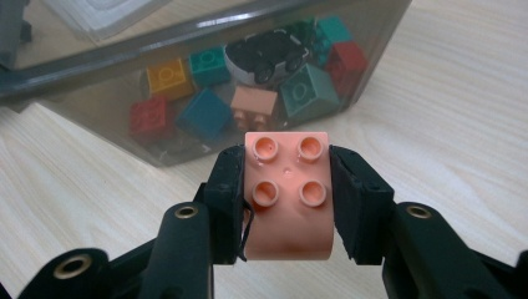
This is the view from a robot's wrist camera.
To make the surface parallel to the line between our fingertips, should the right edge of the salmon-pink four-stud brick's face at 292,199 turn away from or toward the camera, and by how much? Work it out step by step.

Normal (right, down, forward): [-0.04, -0.41, -0.91]
Line between the fingertips: [1.00, 0.01, 0.01]
Result: Turn it away from the camera by 3 deg

